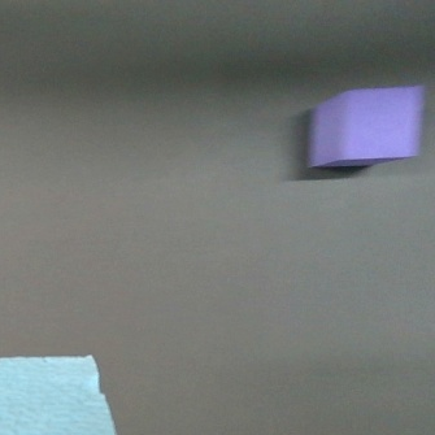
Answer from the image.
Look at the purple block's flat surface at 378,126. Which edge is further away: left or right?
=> the right edge
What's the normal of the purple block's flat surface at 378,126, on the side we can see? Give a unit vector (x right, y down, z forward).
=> [0.29, 0.01, -0.96]
